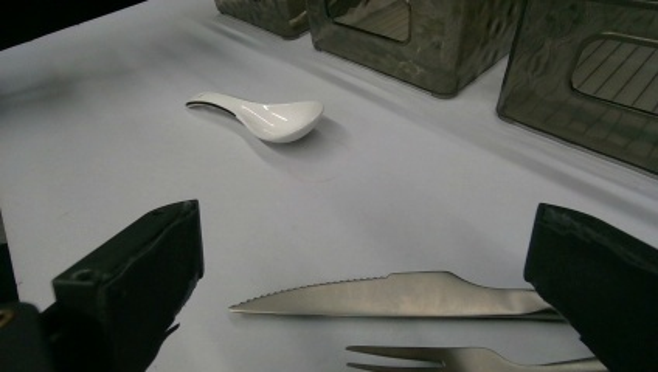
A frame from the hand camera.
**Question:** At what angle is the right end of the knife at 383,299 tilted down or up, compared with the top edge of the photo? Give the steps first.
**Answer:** Ends: right 557,296; left 231,301
Result: Up by 1°

